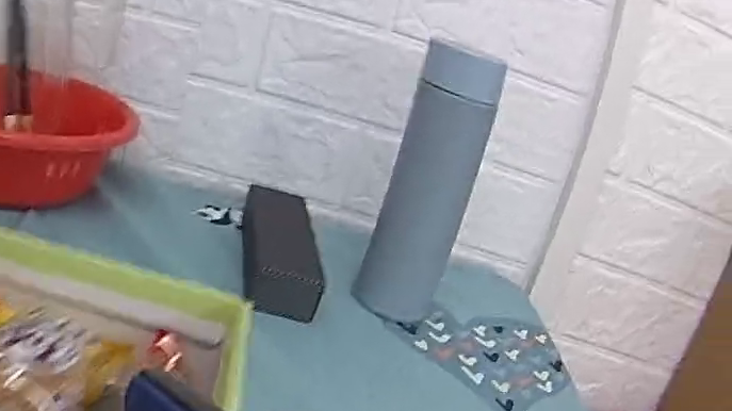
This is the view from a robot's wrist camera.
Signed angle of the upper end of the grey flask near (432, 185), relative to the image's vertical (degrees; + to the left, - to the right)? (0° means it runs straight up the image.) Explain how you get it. Ends: upper (470, 49); lower (383, 317)
Result: -18
